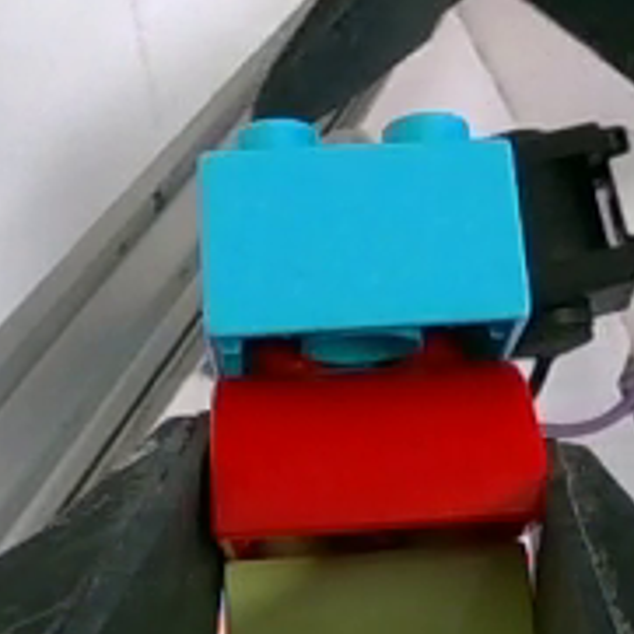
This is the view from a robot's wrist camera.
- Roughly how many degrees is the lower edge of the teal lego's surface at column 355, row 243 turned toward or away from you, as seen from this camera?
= 22 degrees toward
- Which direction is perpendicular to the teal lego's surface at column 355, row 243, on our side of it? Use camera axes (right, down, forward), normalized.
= (-0.02, -0.33, -0.94)
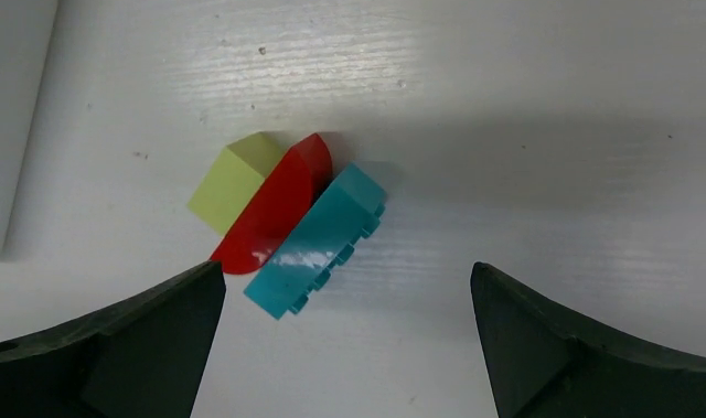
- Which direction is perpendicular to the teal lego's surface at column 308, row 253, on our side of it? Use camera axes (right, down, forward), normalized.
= (-0.17, 0.33, -0.93)
